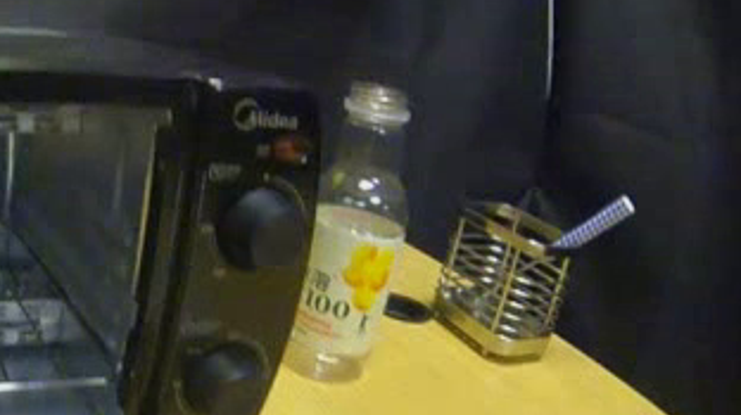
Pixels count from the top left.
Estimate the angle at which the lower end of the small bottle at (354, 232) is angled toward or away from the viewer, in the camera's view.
6 deg away from the viewer
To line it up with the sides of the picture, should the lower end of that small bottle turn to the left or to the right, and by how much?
Turn it 9 deg to the right
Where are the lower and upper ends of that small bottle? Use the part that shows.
(322, 380) and (371, 82)
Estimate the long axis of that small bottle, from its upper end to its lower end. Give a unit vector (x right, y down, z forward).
[-0.17, 0.98, 0.07]
